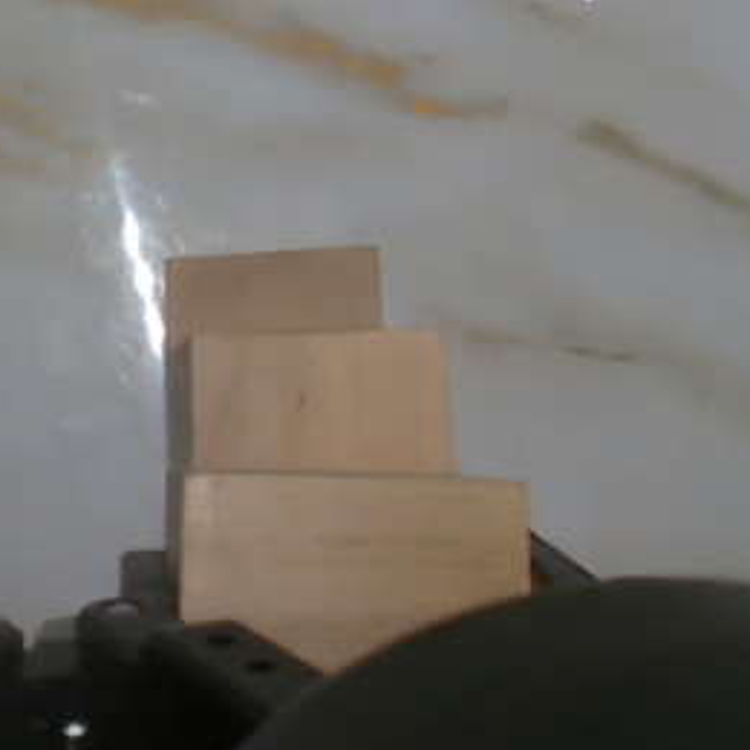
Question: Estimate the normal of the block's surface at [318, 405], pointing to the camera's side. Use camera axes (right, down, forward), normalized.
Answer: [0.15, -0.13, -0.98]

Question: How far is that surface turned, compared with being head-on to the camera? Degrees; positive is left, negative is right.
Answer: -6

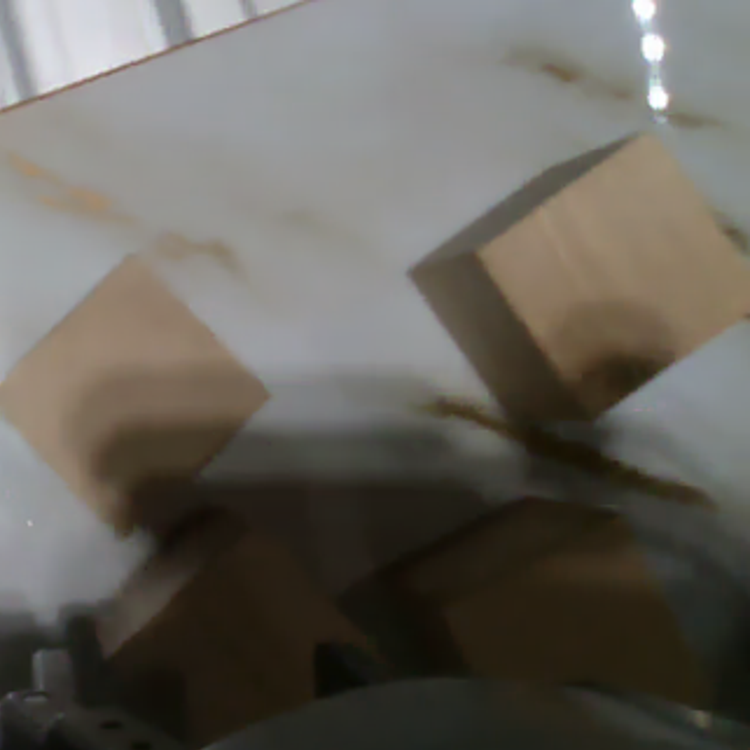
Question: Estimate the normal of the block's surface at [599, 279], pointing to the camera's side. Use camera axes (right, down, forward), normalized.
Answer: [0.31, 0.01, -0.95]

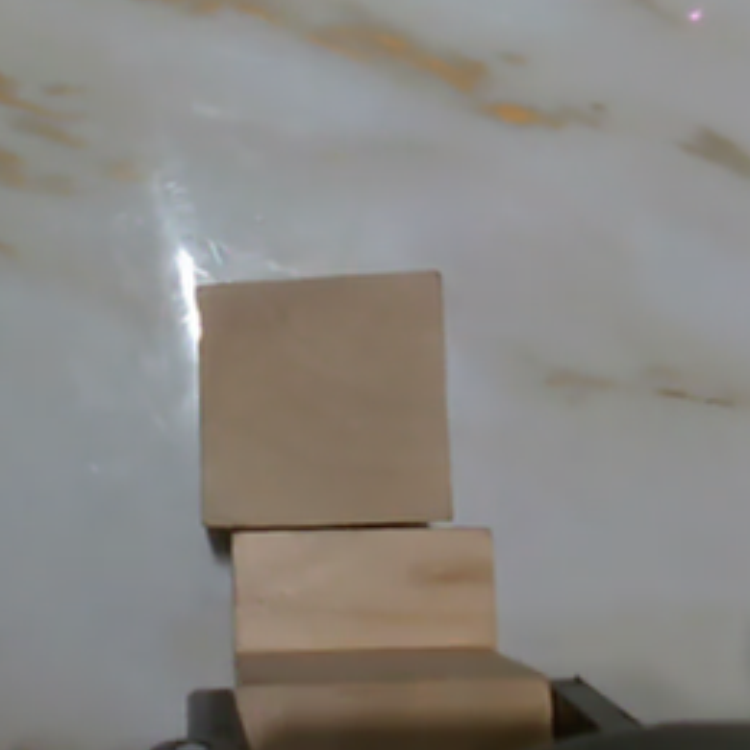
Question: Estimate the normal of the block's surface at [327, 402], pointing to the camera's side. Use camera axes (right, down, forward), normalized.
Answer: [0.10, -0.12, -0.99]

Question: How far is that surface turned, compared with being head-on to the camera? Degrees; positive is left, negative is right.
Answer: -4

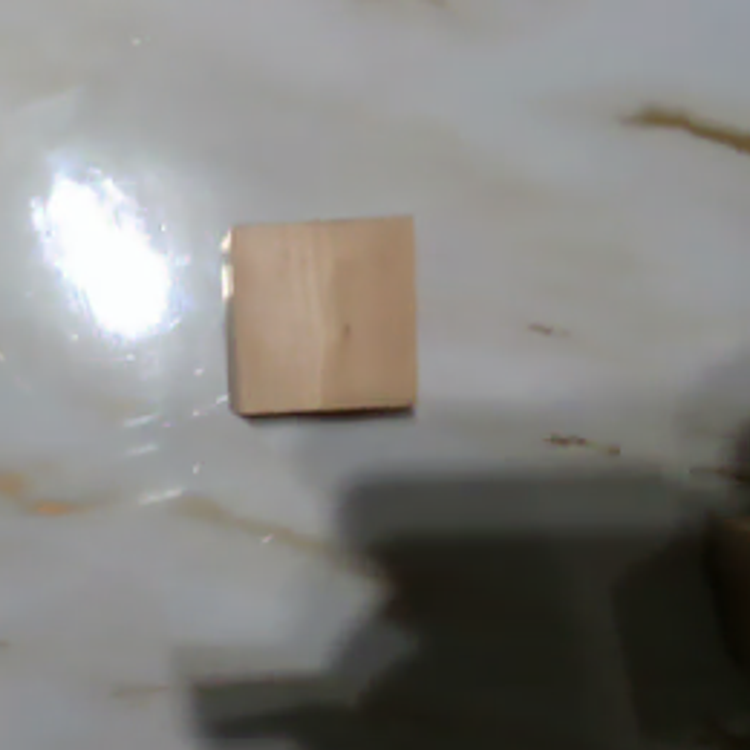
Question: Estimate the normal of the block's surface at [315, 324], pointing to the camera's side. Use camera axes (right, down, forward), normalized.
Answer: [0.11, 0.06, -0.99]

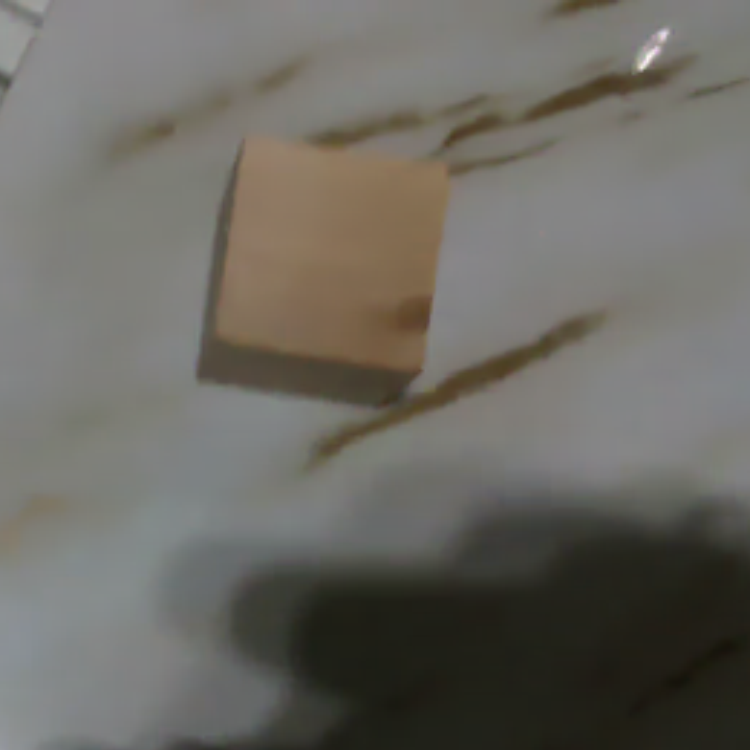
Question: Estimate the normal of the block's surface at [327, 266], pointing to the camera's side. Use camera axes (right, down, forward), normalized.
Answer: [0.23, -0.20, -0.95]

